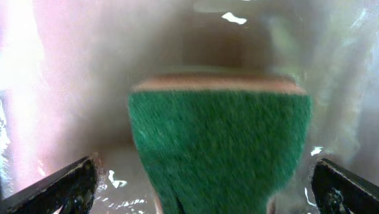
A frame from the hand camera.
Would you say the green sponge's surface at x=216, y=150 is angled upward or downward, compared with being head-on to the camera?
Down
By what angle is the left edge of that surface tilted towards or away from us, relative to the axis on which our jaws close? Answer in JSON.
{"direction": "away", "degrees": 2}
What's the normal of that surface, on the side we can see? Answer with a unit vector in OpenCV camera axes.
(-0.10, 0.31, -0.94)
